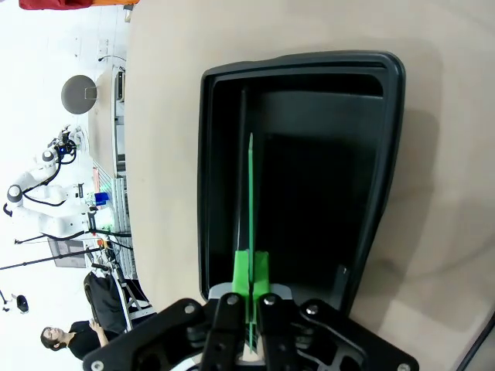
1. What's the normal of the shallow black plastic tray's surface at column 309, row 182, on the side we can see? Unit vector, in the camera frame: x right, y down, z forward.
(-0.78, 0.12, -0.61)
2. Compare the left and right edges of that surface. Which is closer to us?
the right edge
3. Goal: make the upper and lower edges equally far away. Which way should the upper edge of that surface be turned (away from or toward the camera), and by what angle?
turn it away from the camera by 8°
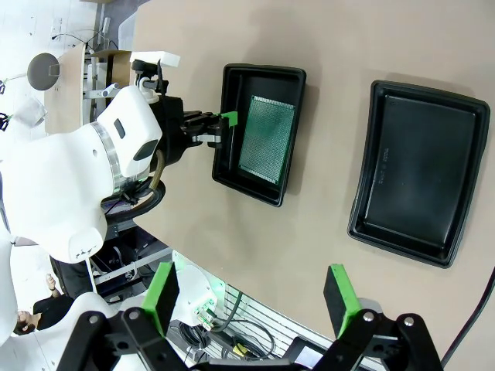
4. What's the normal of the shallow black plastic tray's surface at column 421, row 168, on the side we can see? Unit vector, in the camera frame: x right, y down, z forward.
(-0.62, 0.18, -0.77)
